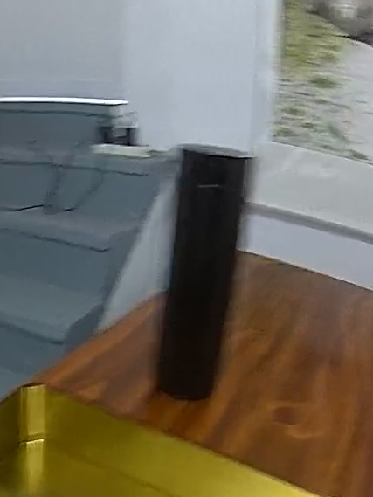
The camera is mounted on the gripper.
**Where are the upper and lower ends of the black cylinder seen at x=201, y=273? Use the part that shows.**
x=215, y=148 and x=181, y=398

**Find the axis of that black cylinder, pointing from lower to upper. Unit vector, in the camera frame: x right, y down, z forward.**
(0.13, -0.96, -0.26)

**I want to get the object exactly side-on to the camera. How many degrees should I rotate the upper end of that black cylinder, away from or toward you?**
Turn it away from me by 19°.

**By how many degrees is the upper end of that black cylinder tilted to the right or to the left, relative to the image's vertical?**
Right by 8°.

